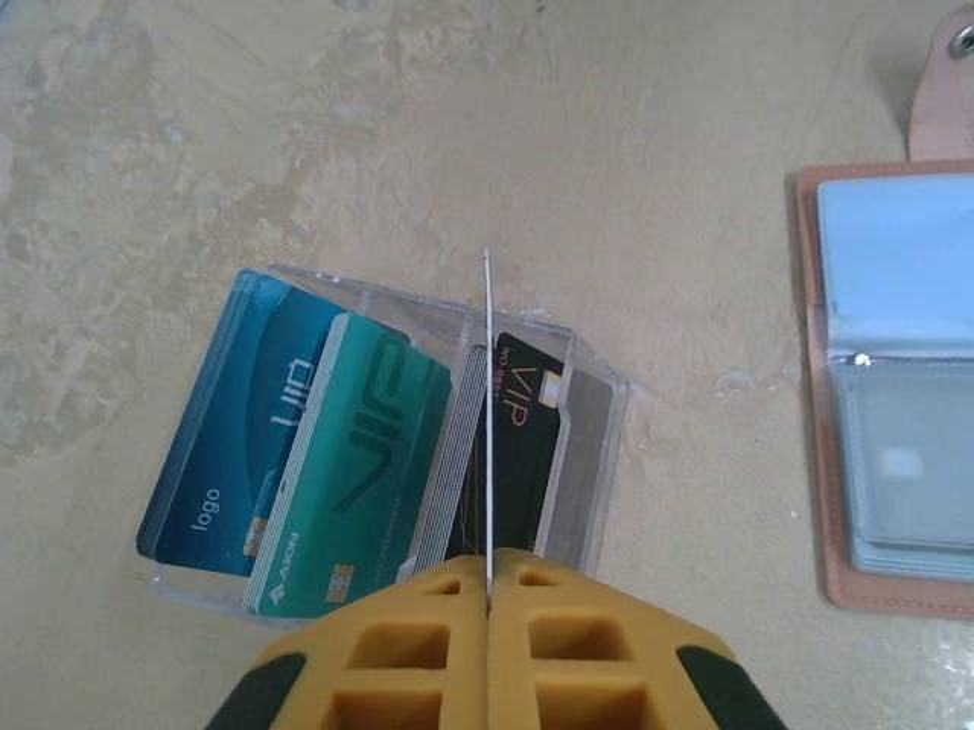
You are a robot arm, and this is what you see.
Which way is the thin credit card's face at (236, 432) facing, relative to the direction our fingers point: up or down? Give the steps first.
Normal (right, down, forward): x=0.46, y=-0.17, z=-0.87
Fingers: x=0.00, y=-0.44, z=0.90
Result: up
